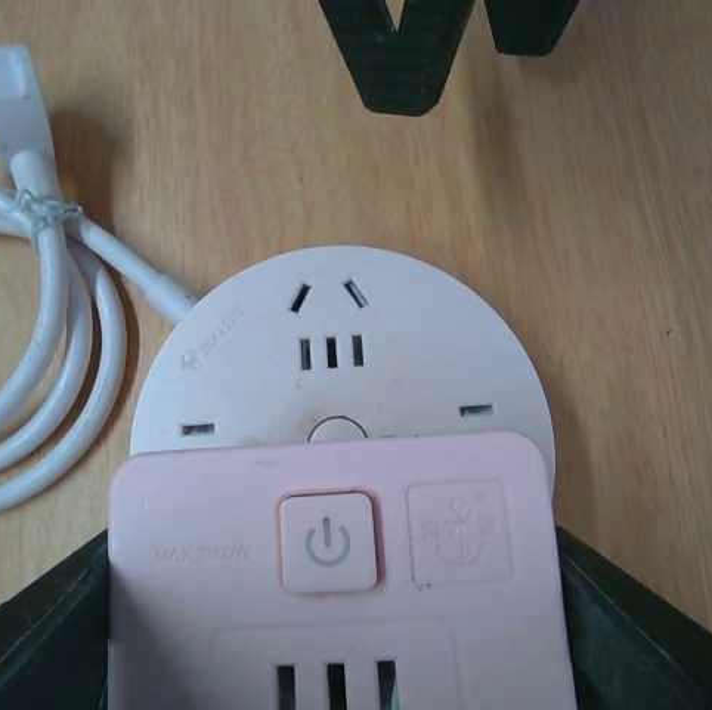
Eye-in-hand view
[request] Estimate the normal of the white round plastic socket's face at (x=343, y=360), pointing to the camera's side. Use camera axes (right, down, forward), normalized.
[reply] (-0.02, -0.22, -0.98)
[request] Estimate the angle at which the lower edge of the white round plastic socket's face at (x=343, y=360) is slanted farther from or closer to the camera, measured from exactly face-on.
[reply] closer to the camera by 12°
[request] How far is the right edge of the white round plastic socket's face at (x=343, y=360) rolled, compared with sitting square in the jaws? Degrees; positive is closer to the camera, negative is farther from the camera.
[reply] 3
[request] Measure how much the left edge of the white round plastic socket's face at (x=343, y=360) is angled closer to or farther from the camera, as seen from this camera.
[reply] farther from the camera by 2°
